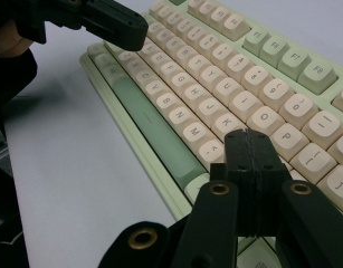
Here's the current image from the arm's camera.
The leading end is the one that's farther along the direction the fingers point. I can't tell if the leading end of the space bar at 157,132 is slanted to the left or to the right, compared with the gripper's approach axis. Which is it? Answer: left
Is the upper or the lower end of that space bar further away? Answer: upper
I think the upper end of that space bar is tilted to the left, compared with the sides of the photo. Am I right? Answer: yes
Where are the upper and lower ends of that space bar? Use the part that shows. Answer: 118,79 and 194,181
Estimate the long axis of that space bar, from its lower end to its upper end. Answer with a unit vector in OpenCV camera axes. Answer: [-0.47, -0.60, 0.64]
